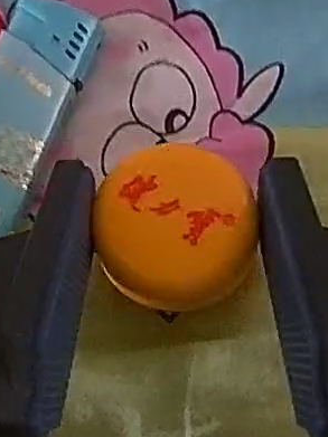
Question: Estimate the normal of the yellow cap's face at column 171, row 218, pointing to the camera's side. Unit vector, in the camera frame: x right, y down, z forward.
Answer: x=0.00, y=-0.35, z=-0.94

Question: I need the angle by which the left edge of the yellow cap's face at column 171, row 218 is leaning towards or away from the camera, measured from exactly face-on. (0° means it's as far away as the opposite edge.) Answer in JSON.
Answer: {"direction": "towards", "degrees": 1}

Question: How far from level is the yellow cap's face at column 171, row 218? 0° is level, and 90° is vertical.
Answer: 7°

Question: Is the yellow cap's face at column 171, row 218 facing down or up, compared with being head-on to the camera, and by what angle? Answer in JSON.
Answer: {"direction": "up", "degrees": 20}

